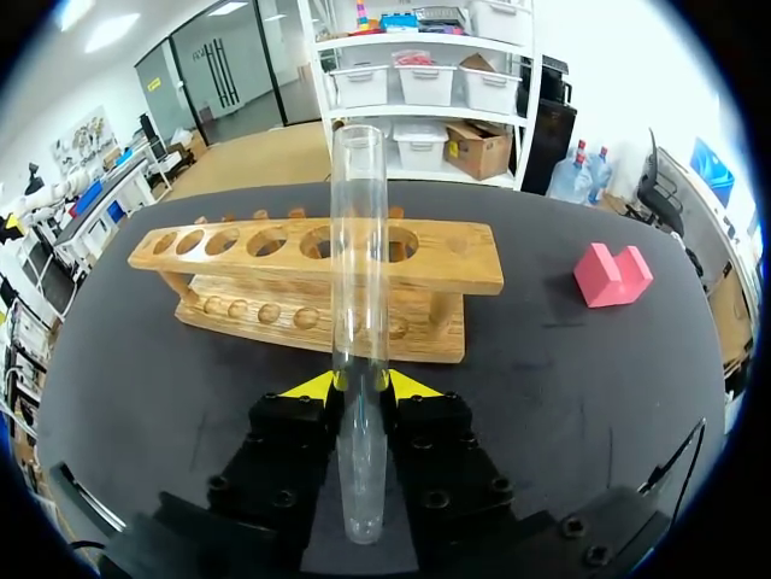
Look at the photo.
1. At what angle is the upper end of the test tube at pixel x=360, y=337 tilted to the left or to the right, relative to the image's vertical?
1 degree to the left
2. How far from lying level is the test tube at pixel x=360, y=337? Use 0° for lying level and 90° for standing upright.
31 degrees
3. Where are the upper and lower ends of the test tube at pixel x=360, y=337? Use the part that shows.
x=358, y=125 and x=366, y=543
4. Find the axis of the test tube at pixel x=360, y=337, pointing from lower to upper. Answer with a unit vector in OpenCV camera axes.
[-0.02, -1.00, 0.07]
